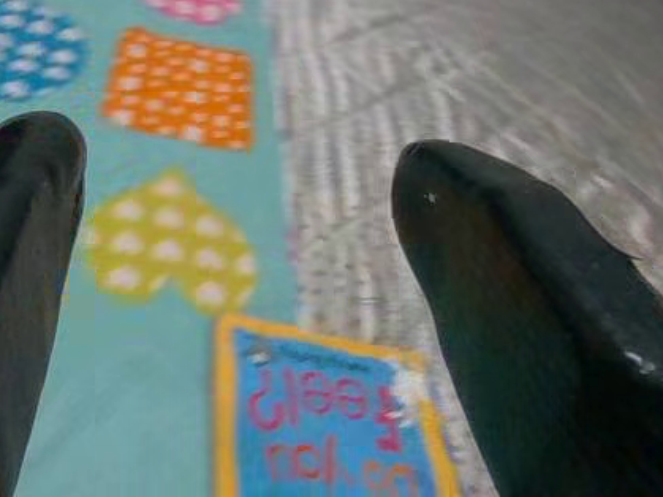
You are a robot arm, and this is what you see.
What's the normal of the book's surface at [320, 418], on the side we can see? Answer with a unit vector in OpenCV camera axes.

[0.46, -0.59, -0.67]

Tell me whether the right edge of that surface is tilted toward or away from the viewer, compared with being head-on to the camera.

away from the viewer

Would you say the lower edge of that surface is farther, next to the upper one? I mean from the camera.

no

